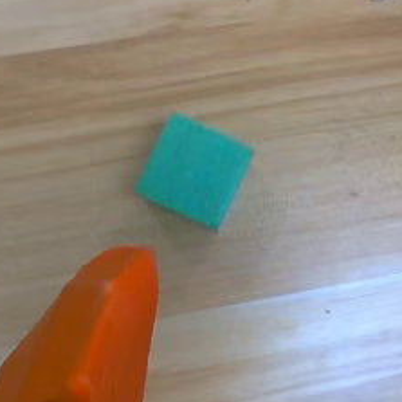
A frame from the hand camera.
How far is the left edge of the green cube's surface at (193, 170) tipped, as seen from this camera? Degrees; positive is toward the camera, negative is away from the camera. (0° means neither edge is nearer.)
-2

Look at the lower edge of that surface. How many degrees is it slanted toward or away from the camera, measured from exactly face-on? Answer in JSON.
{"direction": "toward", "degrees": 7}

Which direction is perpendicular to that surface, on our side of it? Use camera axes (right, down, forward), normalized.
[-0.03, -0.08, -1.00]

